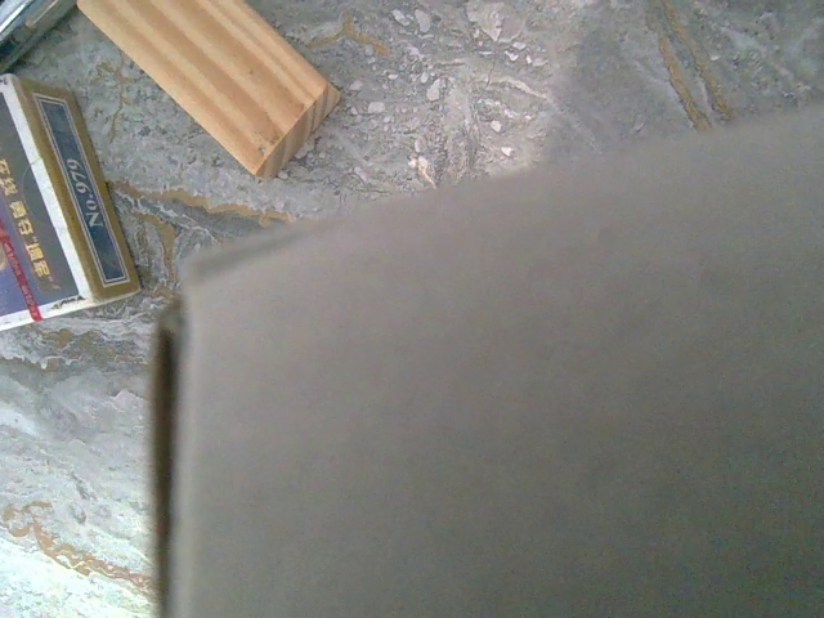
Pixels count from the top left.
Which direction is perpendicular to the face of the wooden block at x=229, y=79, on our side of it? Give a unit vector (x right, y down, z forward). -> (-0.12, 0.21, -0.97)
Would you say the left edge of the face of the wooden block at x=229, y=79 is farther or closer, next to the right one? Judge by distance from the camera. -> Farther.
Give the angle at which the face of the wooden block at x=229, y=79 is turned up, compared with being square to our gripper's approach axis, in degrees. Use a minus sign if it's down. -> 13
